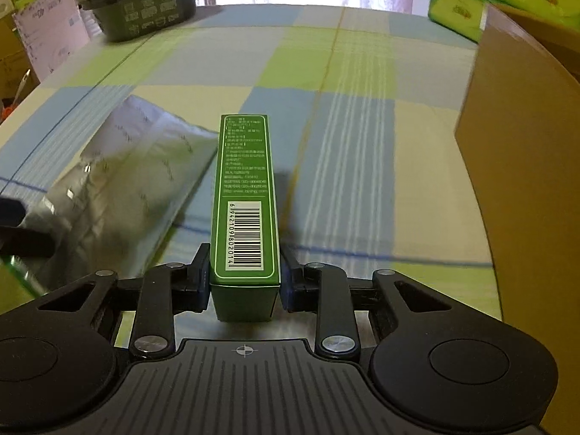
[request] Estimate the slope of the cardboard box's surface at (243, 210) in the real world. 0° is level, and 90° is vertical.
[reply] 7°.
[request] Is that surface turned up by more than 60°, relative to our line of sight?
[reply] No.
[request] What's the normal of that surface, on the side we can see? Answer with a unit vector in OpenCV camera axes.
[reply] [0.11, -0.57, -0.81]
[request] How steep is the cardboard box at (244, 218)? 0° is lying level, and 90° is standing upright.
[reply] 2°.
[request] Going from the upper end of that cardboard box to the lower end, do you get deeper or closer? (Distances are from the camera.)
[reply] Closer.
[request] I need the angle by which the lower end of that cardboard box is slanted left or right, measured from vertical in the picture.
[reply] 0°.
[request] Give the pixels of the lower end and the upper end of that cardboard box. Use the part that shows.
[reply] (244, 321) and (243, 114)
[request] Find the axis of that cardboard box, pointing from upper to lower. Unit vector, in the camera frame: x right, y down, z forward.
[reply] [0.09, 0.84, -0.54]
